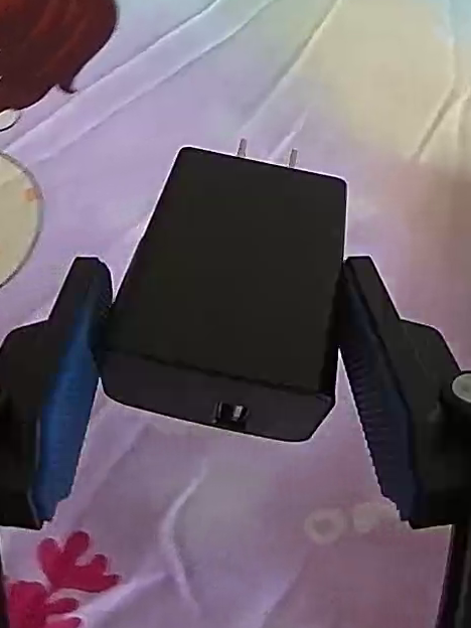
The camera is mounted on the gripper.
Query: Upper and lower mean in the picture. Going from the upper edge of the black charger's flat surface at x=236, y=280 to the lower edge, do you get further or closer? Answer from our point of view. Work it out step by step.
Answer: Normal (right, down, forward): (0.15, -0.45, -0.88)
Result: closer
